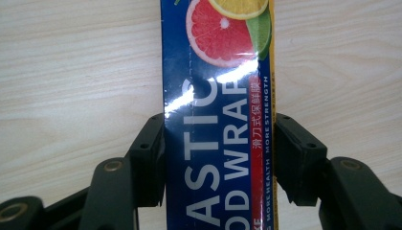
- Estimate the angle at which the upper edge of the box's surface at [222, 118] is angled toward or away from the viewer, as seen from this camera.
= 0°
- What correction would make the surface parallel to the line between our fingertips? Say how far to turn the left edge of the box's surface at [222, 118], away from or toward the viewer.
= Turn it toward the viewer by 1°
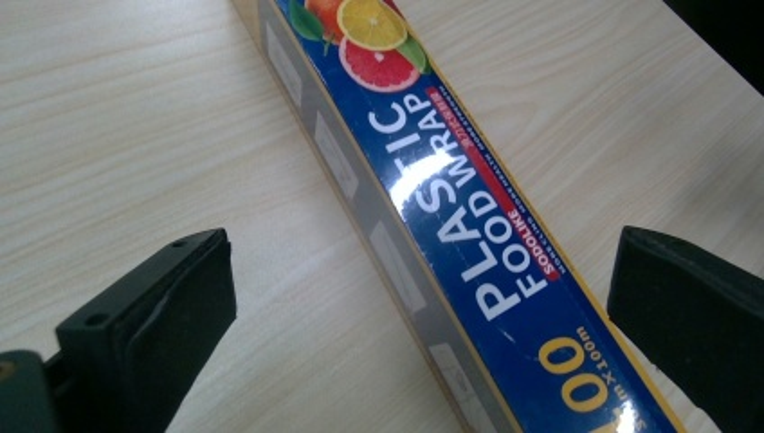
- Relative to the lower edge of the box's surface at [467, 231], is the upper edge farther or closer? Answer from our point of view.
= Farther
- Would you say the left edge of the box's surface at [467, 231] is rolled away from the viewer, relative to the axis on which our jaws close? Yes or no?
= No
